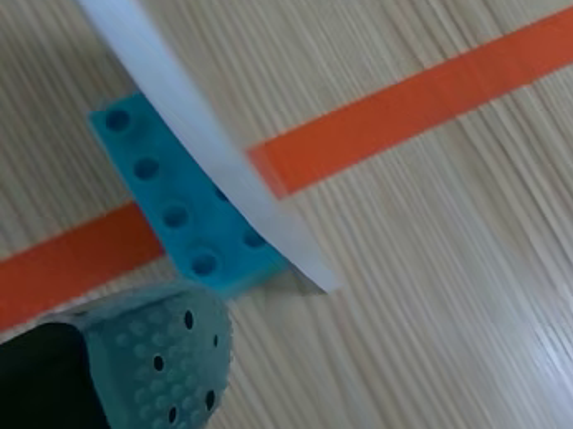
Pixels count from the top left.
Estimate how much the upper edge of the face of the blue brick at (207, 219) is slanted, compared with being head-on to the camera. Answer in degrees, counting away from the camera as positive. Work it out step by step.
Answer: Normal (right, down, forward): (-0.22, -0.15, -0.96)
Result: 8
